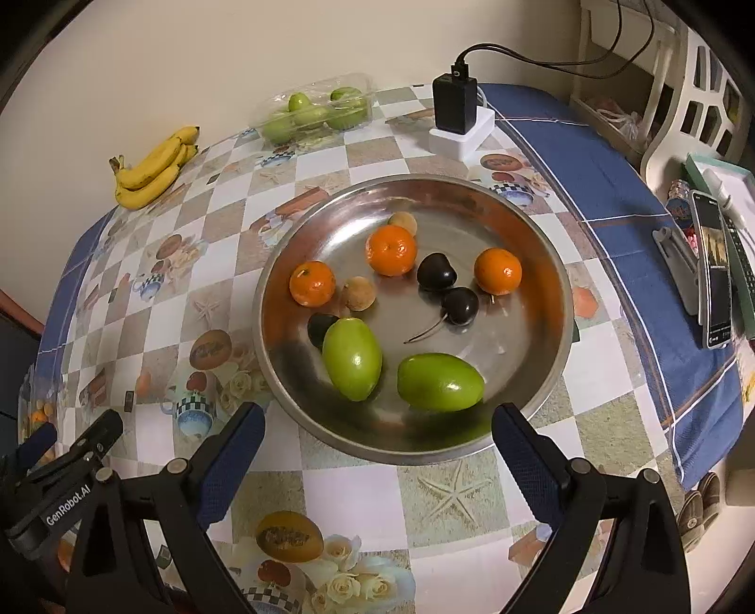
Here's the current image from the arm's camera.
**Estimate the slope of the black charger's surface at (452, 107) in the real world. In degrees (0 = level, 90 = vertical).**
89 degrees

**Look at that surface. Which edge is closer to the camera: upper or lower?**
Upper

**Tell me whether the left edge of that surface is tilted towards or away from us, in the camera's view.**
Away

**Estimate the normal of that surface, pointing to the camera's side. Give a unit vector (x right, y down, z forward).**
[-0.50, 0.81, -0.31]

